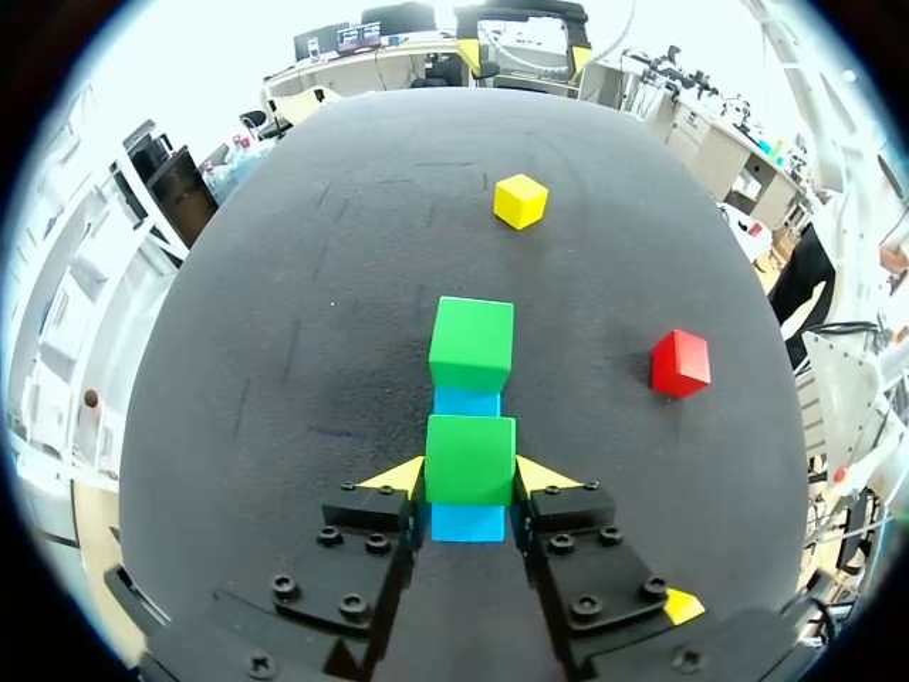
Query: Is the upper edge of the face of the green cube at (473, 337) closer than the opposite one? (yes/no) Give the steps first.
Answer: Normal (right, down, forward): (-0.03, -0.46, -0.89)
Result: no
